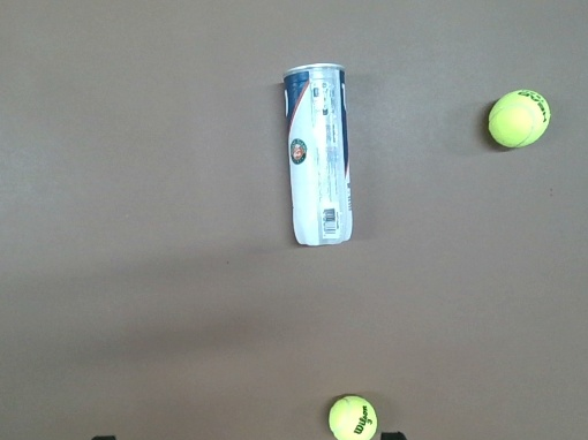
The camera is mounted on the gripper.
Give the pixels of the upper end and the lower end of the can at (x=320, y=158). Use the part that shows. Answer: (x=315, y=63) and (x=324, y=244)
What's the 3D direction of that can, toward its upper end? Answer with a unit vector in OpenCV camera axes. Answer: x=-0.06, y=-0.99, z=-0.09
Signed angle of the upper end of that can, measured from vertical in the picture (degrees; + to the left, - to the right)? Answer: 3
